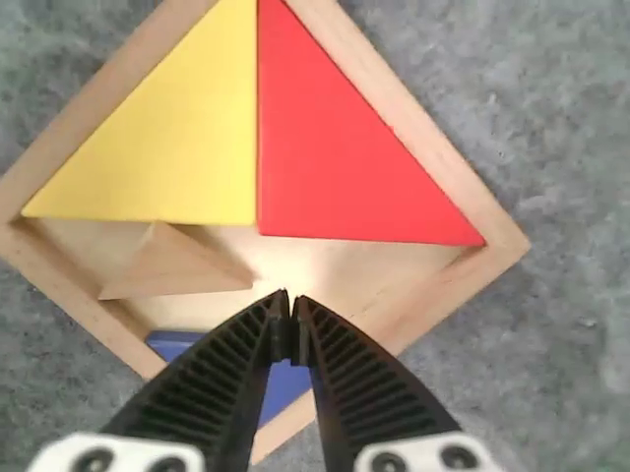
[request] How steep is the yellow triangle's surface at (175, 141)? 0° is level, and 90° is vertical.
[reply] 2 degrees
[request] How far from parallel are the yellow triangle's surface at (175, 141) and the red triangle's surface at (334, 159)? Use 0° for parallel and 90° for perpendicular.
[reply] 2 degrees
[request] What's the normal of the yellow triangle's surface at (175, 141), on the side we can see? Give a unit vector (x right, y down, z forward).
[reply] [-0.01, 0.22, -0.98]
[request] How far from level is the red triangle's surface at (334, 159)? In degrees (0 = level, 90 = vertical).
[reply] 3 degrees
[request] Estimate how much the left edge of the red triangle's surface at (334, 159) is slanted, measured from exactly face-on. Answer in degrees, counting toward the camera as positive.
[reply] 5
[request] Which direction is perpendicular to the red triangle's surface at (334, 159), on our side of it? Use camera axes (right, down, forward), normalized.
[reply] [0.04, 0.22, -0.98]
